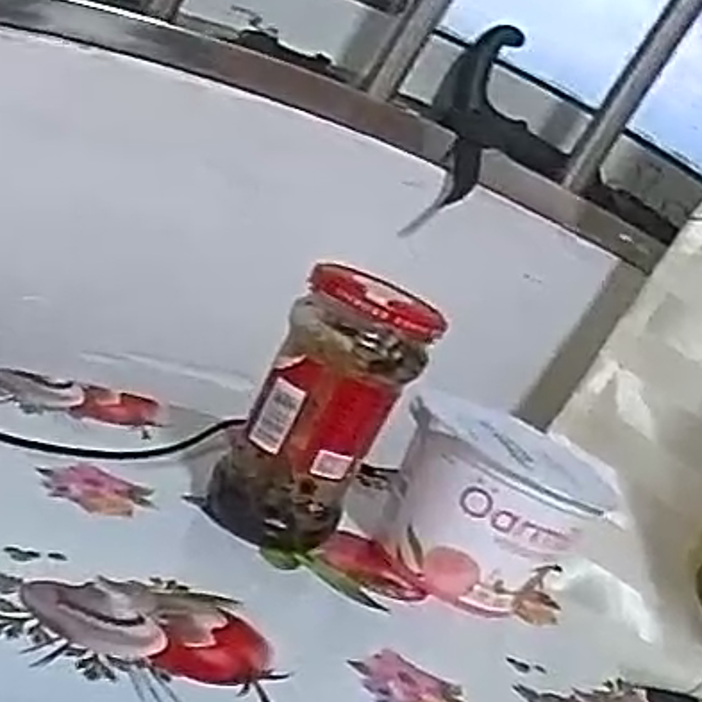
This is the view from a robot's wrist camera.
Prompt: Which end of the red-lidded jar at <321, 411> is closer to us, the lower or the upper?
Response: Upper.

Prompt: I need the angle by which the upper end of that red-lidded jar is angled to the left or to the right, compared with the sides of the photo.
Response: 28 degrees right.

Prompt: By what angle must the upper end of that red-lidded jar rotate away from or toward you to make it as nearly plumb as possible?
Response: Turn it 1 degree toward me.

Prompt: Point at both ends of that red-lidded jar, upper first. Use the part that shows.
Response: <392, 284> and <253, 542>

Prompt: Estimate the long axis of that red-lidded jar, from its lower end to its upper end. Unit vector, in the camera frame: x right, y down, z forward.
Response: (0.44, -0.88, -0.18)

